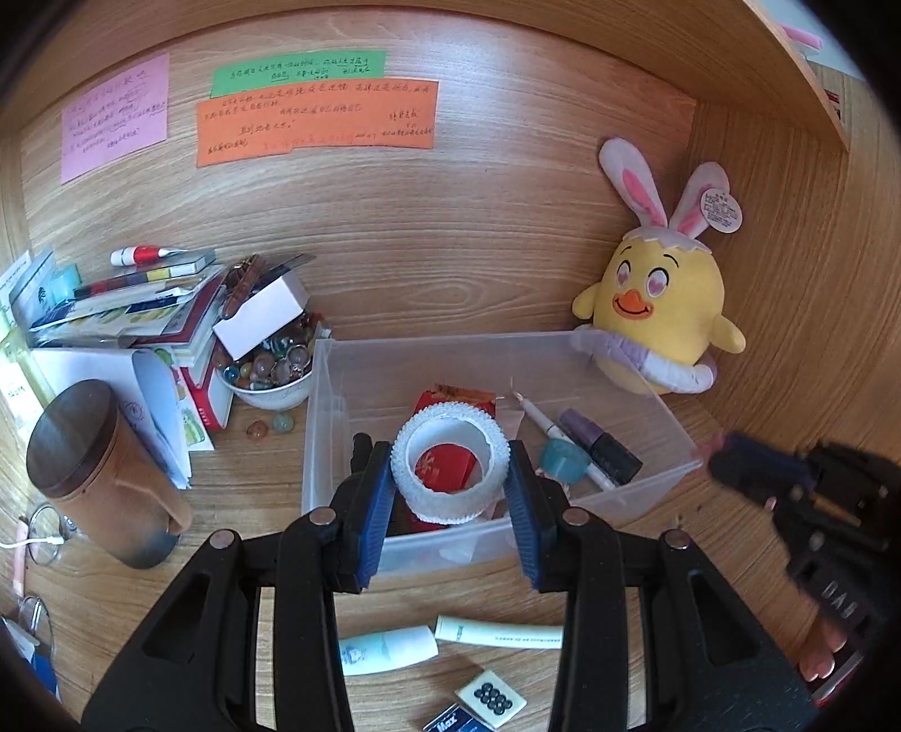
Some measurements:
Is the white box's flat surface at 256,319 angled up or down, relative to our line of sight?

Down.

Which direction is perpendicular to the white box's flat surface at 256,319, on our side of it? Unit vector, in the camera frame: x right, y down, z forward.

x=0.35, y=0.41, z=-0.84

